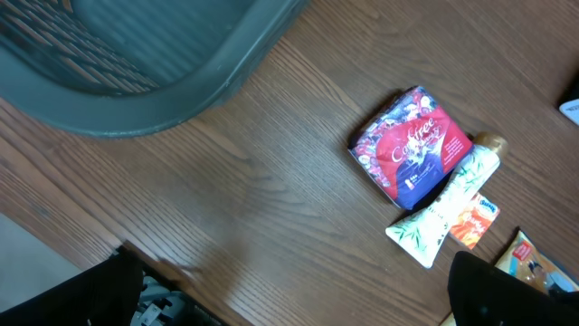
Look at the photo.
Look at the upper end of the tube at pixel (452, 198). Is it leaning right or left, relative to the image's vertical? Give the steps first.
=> Ends: upper (501, 137); lower (407, 253)
Result: right
